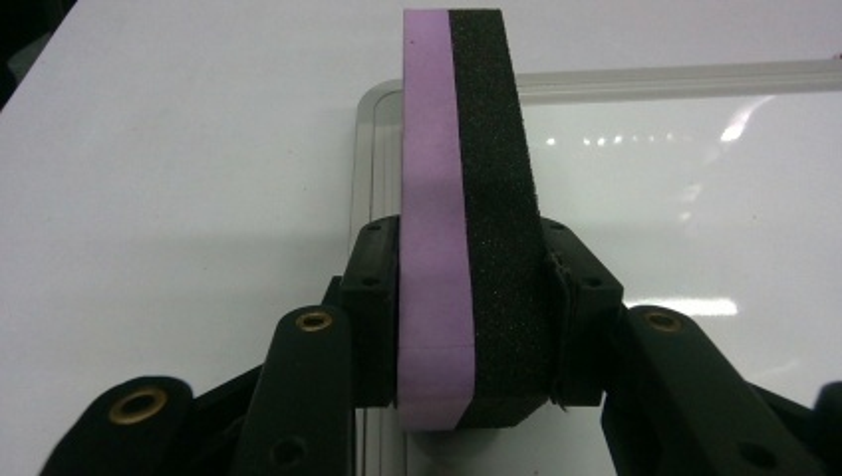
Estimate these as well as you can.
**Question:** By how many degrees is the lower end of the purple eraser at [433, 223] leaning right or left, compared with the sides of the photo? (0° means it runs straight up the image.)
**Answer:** right by 1°

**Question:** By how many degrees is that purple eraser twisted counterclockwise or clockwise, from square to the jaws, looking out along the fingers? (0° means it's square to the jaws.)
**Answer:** counterclockwise by 1°

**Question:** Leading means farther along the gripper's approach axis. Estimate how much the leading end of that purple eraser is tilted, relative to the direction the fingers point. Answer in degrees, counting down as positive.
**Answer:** -49

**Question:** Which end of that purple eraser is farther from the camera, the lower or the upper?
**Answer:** the upper end

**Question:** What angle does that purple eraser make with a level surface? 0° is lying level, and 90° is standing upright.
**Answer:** 7°

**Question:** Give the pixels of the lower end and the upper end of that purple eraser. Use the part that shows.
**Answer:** [438, 429] and [428, 10]

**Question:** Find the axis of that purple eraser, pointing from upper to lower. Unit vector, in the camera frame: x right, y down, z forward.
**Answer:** [0.01, 0.92, -0.40]

